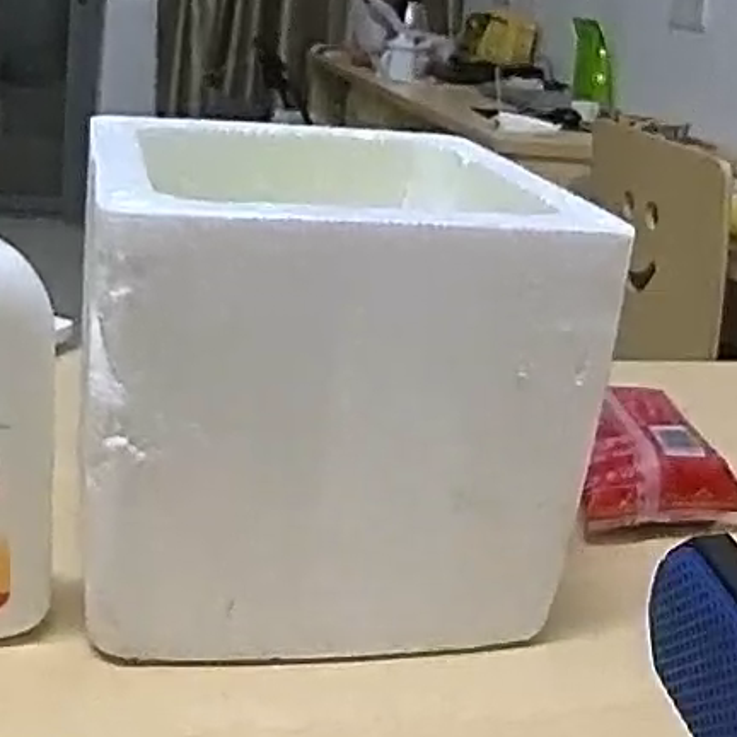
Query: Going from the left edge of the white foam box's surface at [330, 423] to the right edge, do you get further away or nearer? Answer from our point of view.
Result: Further away
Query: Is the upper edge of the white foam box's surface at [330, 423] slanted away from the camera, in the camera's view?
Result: No
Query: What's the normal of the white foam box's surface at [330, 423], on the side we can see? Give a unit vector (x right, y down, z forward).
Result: (0.26, 0.37, -0.89)
